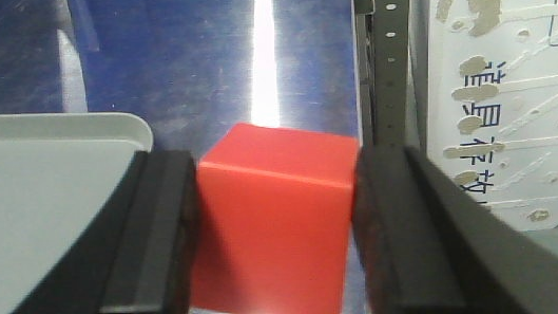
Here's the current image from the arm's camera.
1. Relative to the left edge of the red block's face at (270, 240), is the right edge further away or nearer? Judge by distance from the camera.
Nearer.
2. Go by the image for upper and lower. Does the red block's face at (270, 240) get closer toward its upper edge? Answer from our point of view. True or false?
True.
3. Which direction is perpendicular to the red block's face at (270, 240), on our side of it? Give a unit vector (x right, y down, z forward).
[-0.13, 0.47, -0.87]
